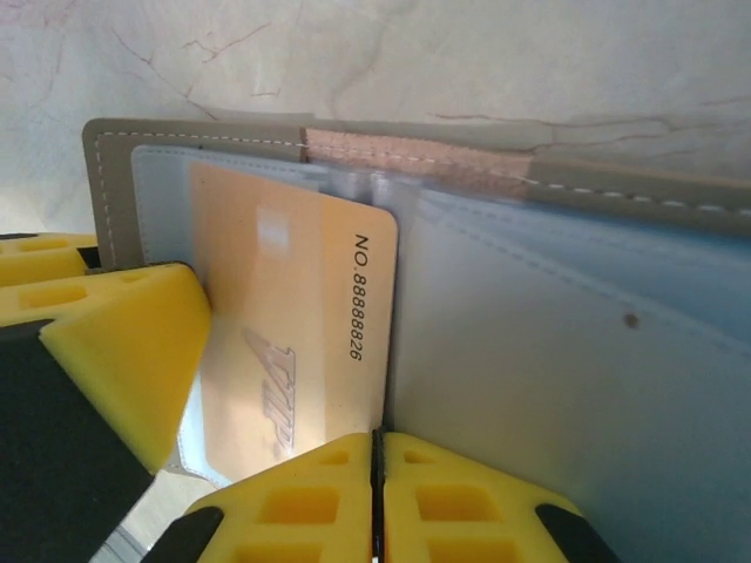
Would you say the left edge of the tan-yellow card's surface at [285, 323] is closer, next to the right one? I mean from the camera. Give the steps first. Normal (right, down, forward): [-0.56, 0.27, -0.78]
Result: No
